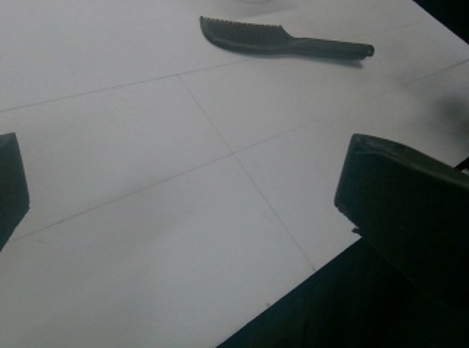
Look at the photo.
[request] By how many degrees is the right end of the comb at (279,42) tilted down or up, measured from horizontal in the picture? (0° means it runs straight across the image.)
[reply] Down by 9°
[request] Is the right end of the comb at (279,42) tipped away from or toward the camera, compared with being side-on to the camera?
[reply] Away
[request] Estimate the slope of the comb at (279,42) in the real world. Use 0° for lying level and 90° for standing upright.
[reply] 3°
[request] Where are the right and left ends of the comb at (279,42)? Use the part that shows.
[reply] (372,56) and (197,30)
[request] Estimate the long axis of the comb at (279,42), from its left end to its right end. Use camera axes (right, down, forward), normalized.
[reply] [0.89, 0.03, 0.45]
